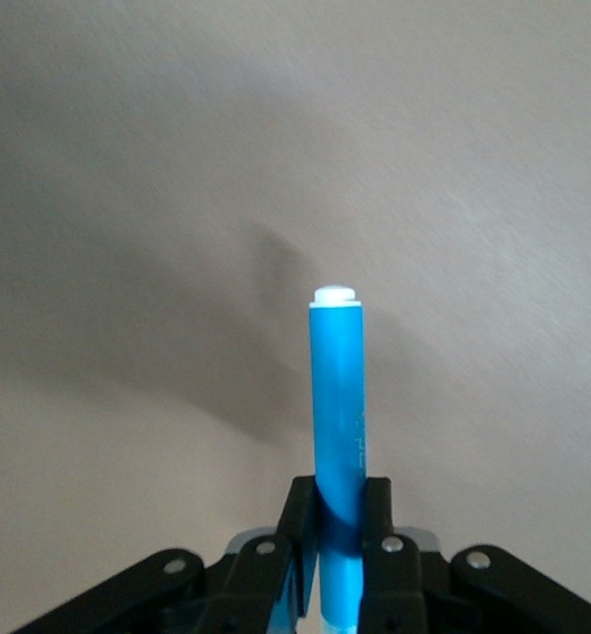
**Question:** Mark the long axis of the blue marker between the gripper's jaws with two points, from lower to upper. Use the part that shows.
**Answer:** 347,633 and 333,287

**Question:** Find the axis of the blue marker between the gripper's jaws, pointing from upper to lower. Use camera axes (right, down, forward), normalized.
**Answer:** [0.05, 0.99, 0.12]

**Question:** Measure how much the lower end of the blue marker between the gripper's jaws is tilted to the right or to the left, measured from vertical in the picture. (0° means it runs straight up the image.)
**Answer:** 2 degrees right

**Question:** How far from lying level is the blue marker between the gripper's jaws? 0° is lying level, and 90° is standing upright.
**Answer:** 7 degrees

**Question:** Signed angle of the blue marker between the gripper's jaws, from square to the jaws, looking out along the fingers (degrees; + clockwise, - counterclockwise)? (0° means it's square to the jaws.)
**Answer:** -1

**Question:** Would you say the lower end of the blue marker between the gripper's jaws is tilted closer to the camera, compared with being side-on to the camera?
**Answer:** no

